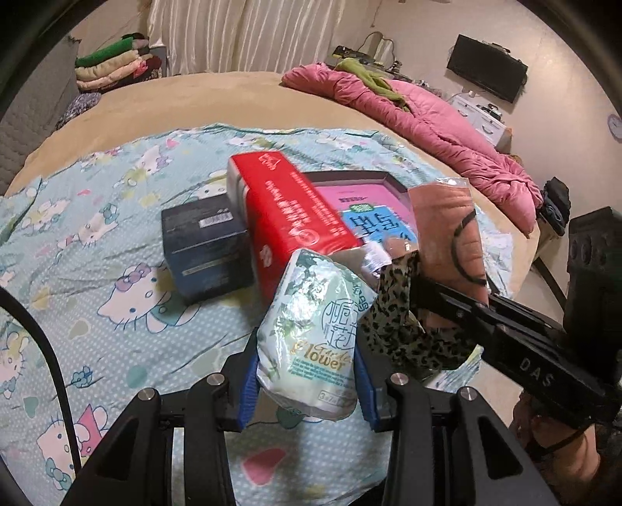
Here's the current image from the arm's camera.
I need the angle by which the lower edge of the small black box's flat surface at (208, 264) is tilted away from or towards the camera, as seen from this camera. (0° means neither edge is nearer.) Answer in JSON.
{"direction": "away", "degrees": 41}
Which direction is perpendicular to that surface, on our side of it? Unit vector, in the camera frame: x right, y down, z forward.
x=0.50, y=0.61, z=-0.61
